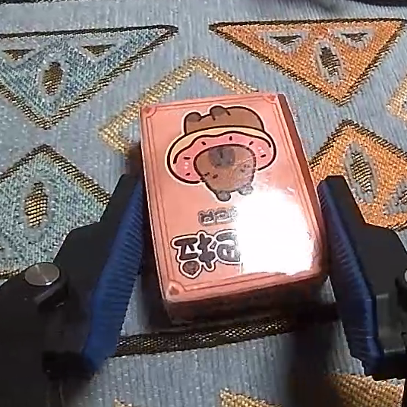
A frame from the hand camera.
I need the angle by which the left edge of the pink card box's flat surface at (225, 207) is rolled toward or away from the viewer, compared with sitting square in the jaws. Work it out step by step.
Normal (right, down, forward): (0.04, -0.38, -0.92)
Line between the fingertips: (1.00, 0.01, -0.04)
Result: toward the viewer by 4 deg

